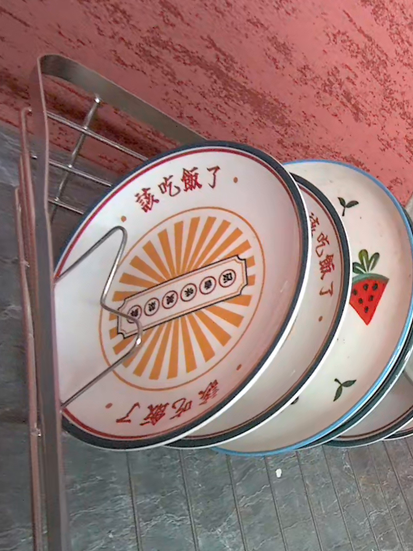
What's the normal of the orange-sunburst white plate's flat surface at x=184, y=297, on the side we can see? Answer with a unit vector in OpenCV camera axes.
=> [-0.62, -0.45, -0.65]
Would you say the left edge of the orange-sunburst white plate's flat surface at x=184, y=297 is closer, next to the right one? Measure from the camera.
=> No.
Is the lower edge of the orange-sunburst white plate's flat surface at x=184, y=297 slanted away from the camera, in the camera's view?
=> No.
